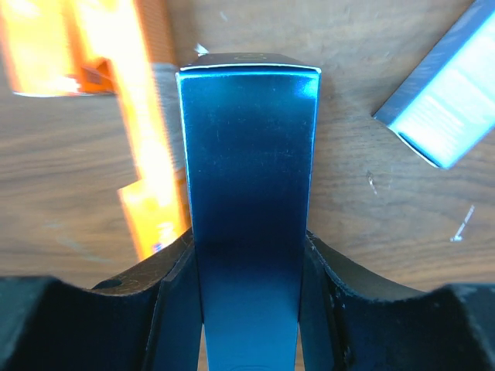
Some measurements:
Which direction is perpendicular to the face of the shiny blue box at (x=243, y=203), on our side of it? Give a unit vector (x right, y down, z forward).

x=0.00, y=0.41, z=-0.91

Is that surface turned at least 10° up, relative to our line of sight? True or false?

false

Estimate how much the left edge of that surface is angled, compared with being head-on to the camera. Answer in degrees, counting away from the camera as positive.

1

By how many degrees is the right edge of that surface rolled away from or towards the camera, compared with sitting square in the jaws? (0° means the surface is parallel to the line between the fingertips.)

away by 1°

